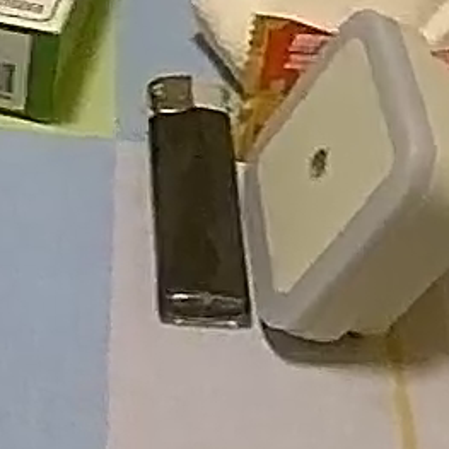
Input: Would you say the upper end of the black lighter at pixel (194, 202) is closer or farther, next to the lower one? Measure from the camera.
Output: farther
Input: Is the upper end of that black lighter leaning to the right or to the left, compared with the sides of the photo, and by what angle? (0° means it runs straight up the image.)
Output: left by 5°
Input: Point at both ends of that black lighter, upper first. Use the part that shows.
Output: (182, 73) and (205, 332)
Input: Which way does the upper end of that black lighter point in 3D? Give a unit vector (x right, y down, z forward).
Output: [-0.08, -0.75, 0.66]
